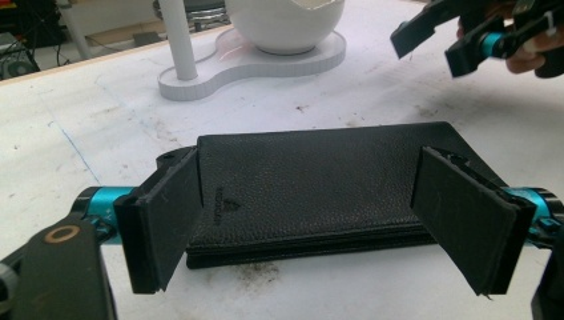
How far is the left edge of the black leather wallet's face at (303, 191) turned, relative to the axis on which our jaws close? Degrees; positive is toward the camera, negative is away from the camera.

0

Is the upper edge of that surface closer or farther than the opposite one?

farther

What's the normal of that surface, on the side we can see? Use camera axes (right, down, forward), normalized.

[0.01, -0.76, -0.66]

